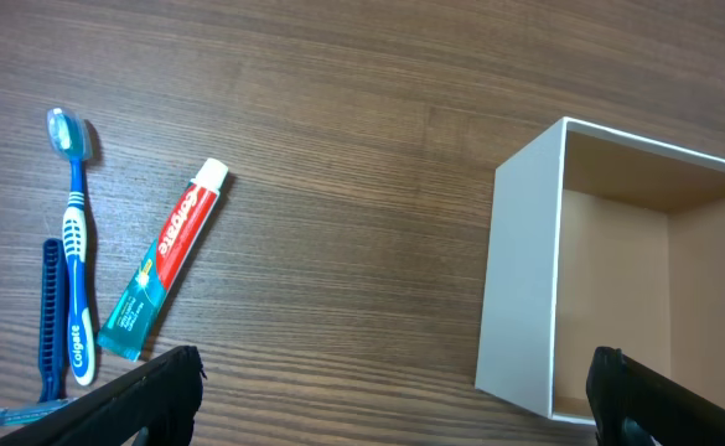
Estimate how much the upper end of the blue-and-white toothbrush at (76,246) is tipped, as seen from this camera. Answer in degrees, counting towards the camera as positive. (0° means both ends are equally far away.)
-13
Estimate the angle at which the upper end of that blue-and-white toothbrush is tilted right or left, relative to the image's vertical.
left by 2 degrees
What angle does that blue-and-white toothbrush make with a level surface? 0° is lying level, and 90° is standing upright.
1 degree
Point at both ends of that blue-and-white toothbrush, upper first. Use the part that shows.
(72,109) and (81,386)
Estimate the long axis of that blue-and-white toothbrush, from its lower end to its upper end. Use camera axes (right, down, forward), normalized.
x=-0.16, y=-0.97, z=0.20
